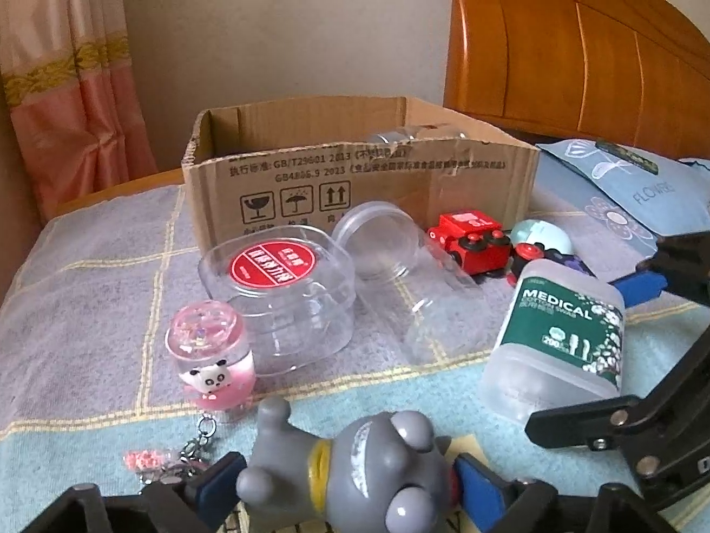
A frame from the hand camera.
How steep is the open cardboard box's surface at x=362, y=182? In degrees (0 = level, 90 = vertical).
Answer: 88 deg
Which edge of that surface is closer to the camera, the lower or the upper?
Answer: upper
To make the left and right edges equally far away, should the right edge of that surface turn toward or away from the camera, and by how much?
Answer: turn it toward the camera by 21 deg
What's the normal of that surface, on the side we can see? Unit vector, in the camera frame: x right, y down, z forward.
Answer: [0.33, 0.50, -0.80]
